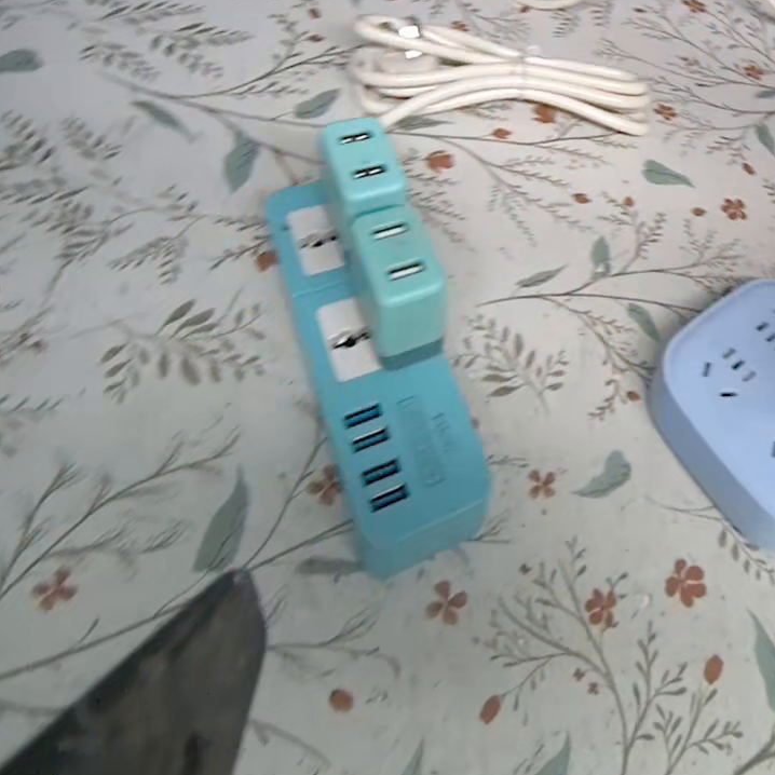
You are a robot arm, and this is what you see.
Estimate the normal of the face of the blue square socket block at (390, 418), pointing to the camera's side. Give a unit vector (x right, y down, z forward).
(-0.03, -0.46, -0.89)
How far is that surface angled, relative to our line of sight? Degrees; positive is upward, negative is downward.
25
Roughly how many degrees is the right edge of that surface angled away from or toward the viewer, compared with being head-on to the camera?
Toward by 2 deg
